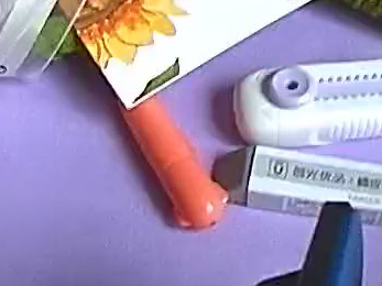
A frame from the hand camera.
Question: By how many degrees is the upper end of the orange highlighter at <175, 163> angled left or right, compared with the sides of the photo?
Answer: left by 30 degrees

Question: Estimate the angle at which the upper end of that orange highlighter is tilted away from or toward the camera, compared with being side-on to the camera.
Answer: away from the camera by 29 degrees

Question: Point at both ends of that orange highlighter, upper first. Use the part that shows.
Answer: <140, 100> and <212, 226>

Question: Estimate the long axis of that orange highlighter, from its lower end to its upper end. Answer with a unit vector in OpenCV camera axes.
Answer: (-0.45, -0.75, 0.48)

